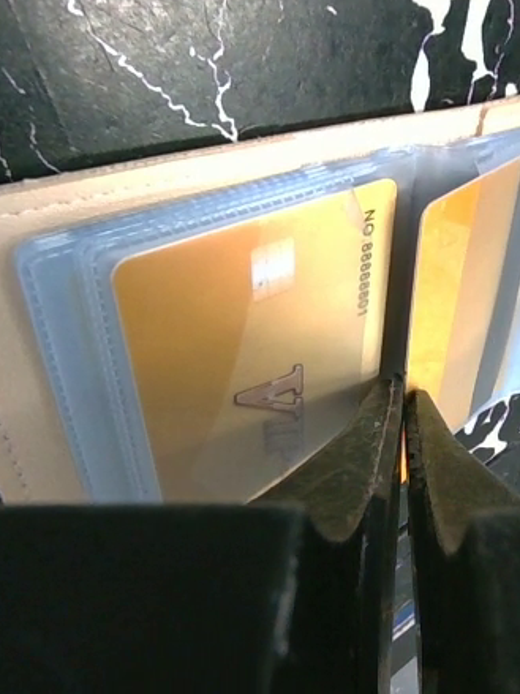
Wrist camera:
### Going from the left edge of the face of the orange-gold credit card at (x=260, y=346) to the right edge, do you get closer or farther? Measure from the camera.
Farther.

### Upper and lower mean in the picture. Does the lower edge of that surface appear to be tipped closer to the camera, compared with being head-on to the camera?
No.

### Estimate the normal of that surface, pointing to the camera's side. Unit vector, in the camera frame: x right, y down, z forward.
[0.49, 0.52, -0.70]

